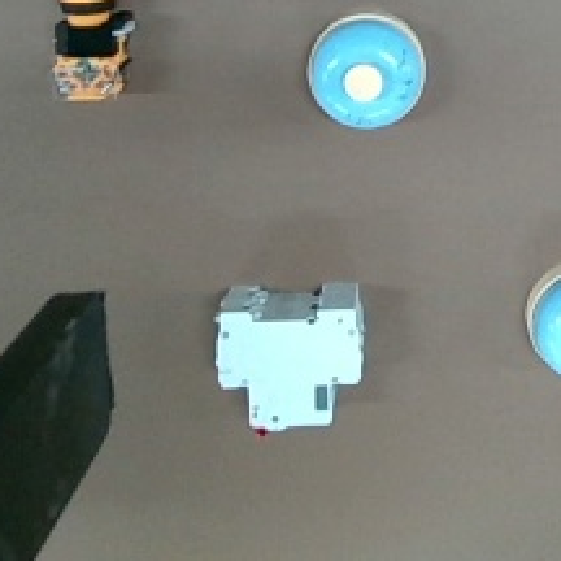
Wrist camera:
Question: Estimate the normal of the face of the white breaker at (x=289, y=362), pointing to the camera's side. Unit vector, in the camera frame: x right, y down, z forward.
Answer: [-0.11, 0.40, -0.91]

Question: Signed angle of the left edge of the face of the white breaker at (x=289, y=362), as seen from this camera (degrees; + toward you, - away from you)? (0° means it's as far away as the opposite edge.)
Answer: -7

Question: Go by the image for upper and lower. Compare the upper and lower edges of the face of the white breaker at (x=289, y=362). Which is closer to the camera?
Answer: upper

